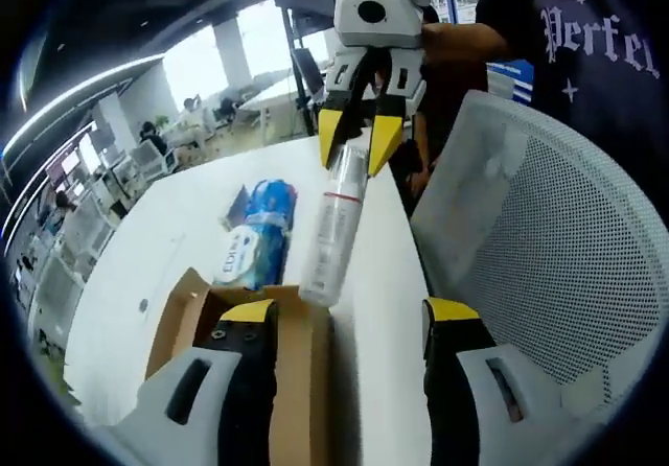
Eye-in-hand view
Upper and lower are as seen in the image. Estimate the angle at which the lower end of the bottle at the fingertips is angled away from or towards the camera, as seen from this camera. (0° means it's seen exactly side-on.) 2 deg towards the camera
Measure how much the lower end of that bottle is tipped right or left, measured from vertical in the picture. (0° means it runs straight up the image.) 14 deg left
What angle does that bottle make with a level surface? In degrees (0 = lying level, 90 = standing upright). 38 deg
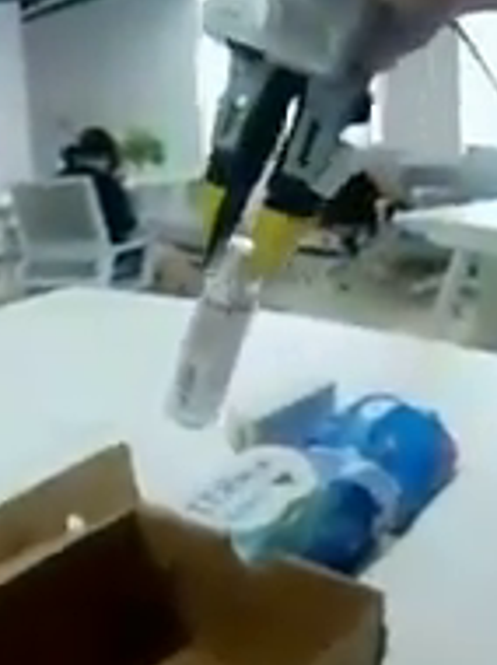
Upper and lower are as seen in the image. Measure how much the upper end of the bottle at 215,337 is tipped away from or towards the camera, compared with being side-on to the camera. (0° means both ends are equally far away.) 17 deg towards the camera
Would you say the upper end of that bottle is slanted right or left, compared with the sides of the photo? right
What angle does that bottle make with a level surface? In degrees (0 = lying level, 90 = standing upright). 72 deg
